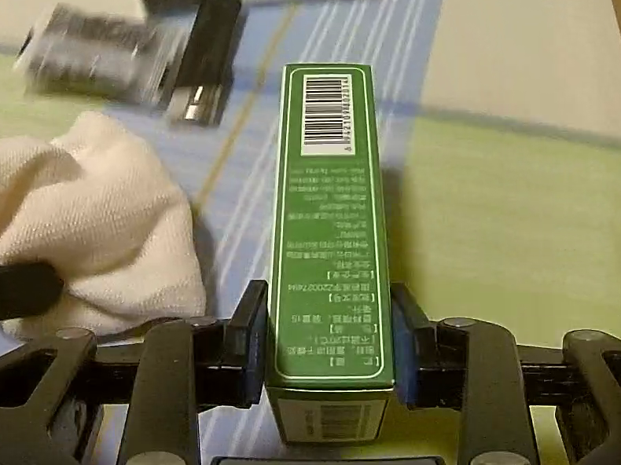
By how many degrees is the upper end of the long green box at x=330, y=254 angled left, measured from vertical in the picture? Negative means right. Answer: 0
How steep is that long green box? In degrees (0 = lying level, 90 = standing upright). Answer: 1 deg.
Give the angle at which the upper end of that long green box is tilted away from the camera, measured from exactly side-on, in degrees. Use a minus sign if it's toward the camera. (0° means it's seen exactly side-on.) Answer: 34
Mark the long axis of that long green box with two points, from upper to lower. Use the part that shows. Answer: x=330, y=63 and x=329, y=443
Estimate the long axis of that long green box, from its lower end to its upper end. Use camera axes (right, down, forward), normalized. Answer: [0.02, -0.84, 0.54]
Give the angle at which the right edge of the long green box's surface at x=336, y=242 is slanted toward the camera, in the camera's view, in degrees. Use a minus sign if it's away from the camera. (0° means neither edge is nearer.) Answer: 2
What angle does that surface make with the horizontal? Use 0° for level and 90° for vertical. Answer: 2 deg.
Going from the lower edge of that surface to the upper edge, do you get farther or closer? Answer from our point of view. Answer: Farther.
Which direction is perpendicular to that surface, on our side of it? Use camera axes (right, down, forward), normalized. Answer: [-0.07, -0.54, -0.84]
